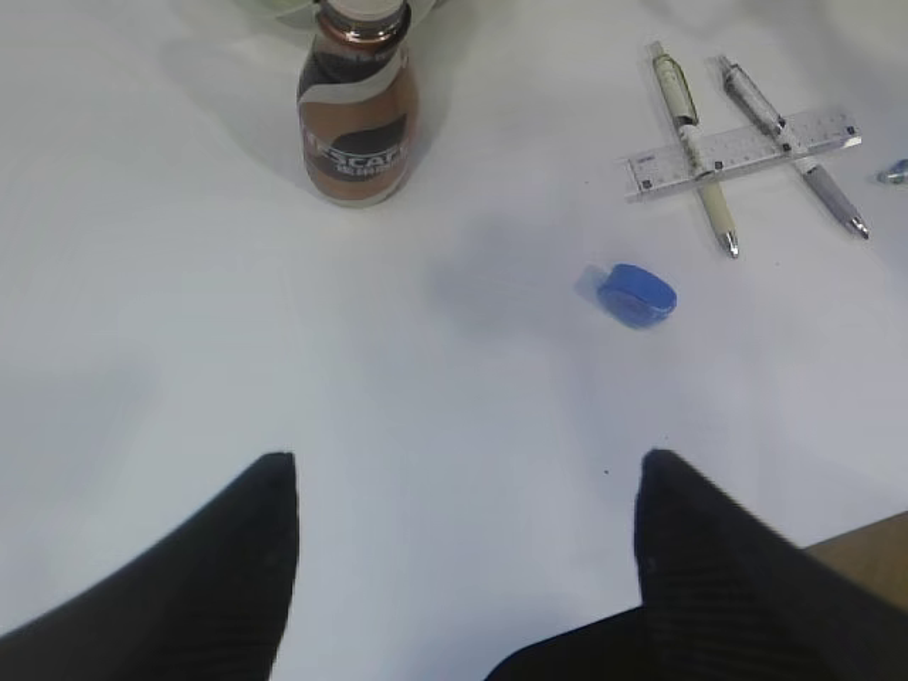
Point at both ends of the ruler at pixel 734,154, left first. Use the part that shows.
625,185 and 858,118
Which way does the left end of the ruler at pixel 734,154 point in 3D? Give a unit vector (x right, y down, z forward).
x=-0.93, y=0.30, z=-0.22
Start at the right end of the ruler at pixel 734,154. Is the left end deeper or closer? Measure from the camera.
closer
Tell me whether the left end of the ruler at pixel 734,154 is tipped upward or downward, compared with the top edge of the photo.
down
